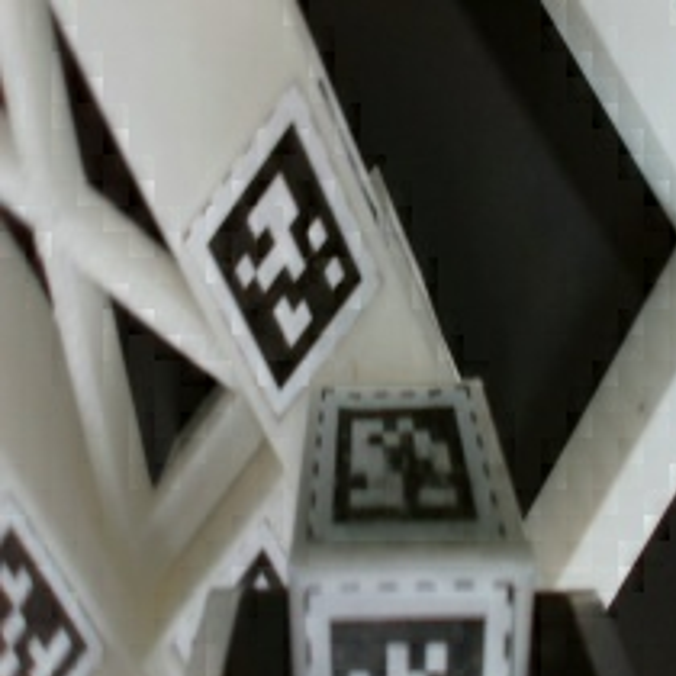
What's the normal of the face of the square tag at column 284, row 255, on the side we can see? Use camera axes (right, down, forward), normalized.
x=-0.01, y=0.27, z=-0.96
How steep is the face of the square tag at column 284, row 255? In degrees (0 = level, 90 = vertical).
2°
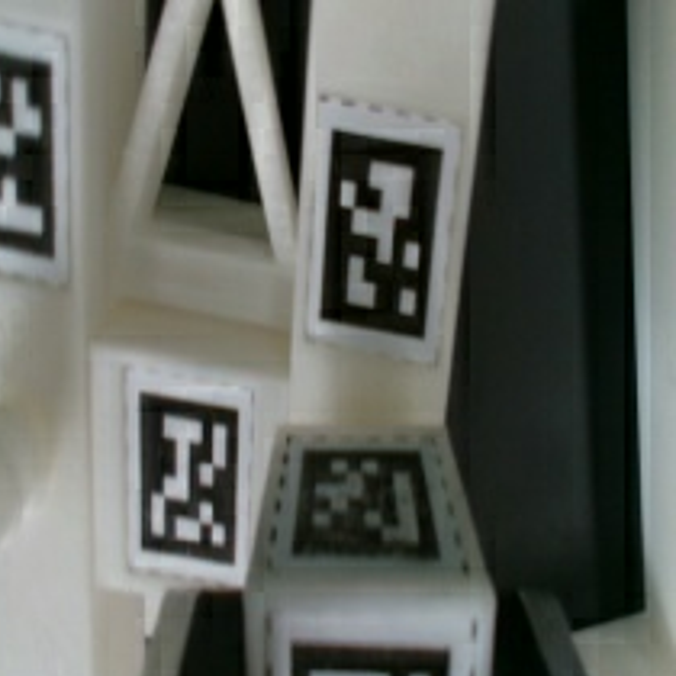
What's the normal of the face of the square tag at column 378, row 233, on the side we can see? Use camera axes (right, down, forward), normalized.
x=-0.04, y=0.28, z=-0.96
